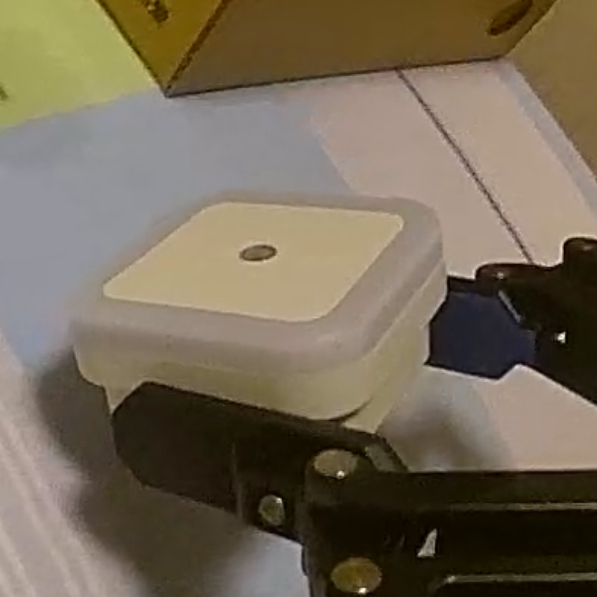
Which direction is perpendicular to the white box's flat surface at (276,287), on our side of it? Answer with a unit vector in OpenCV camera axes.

(-0.12, -0.88, -0.46)

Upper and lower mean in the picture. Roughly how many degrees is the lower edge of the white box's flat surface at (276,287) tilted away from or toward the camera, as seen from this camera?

toward by 63°

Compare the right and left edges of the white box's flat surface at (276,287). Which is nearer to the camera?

right

